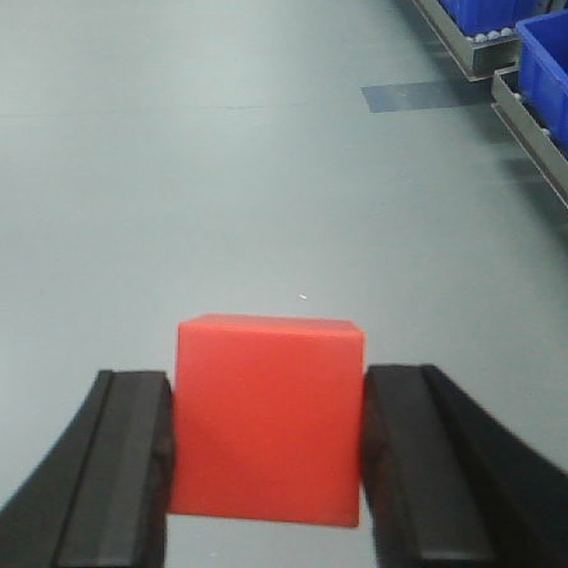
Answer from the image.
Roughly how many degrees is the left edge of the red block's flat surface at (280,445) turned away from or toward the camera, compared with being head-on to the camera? Toward by 1 deg.
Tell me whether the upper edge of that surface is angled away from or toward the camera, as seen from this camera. Toward.
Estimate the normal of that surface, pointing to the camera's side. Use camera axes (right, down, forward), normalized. (0.03, 0.23, -0.97)
